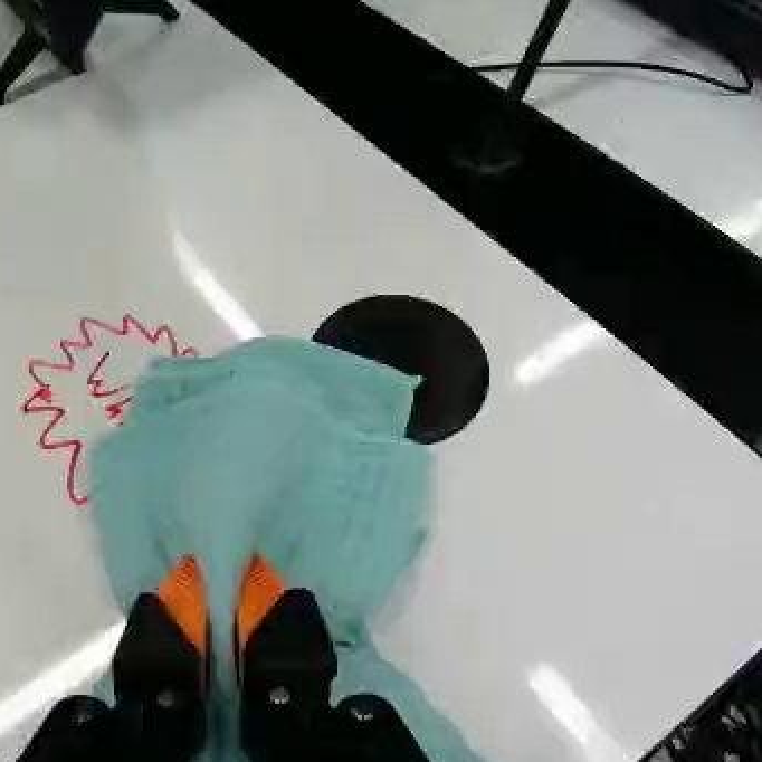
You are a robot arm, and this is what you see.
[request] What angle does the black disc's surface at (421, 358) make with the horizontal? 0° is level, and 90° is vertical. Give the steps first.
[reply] Normal (right, down, forward): (0.17, -0.53, -0.83)
Up: (0.17, -0.53, -0.83)
Result: 1 degree
